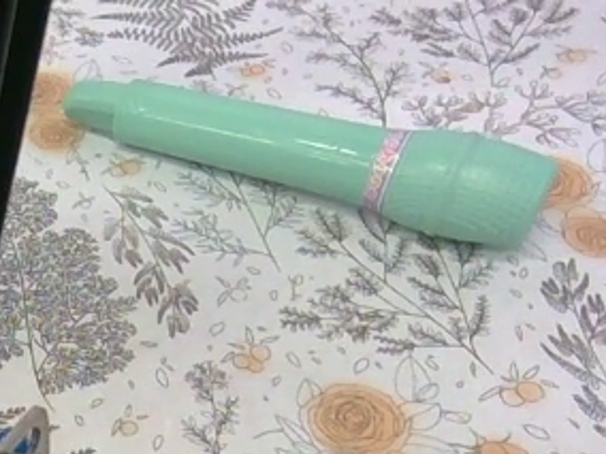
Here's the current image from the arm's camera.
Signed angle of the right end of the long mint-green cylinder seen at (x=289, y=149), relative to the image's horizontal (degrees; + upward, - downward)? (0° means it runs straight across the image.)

-14

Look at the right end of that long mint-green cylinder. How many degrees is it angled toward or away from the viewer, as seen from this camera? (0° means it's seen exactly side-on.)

toward the viewer by 18°

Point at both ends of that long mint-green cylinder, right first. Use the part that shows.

(x=540, y=211) and (x=67, y=95)

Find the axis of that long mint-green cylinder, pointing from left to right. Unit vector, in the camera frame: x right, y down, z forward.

[0.91, 0.32, -0.25]

